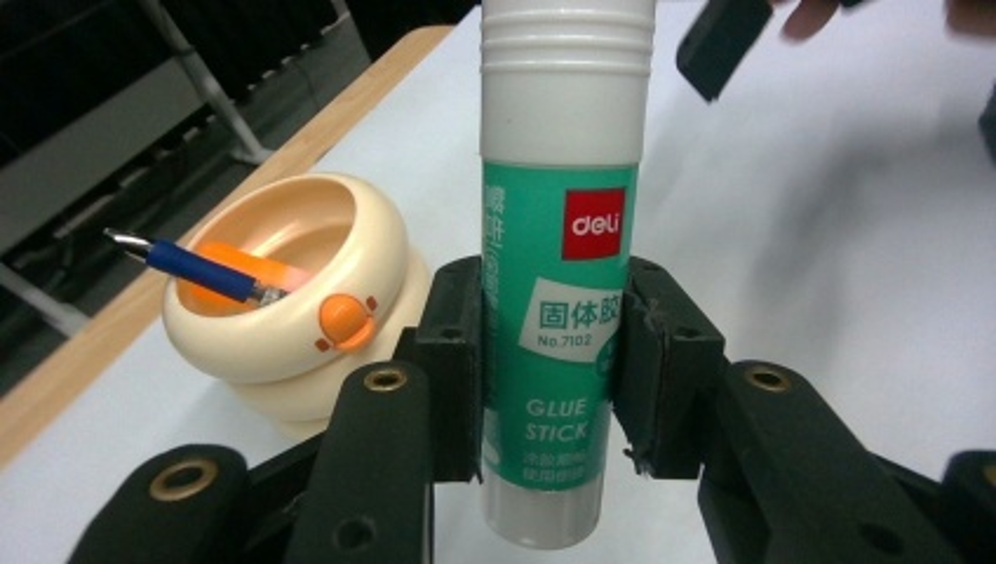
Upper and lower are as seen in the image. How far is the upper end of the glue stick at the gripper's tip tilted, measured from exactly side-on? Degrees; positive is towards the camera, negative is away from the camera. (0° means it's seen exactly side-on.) 19
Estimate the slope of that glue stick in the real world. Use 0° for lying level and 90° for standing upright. 54 degrees
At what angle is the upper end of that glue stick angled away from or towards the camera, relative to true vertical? away from the camera by 32 degrees
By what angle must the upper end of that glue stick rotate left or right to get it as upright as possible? turn it left by 20 degrees
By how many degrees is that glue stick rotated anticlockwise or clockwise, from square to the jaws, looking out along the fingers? clockwise by 1 degree
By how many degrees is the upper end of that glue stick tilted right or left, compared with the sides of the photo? right by 3 degrees
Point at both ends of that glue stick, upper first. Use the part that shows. (569, 0) and (539, 547)
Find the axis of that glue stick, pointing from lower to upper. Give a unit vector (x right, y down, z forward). x=0.02, y=-0.96, z=-0.27
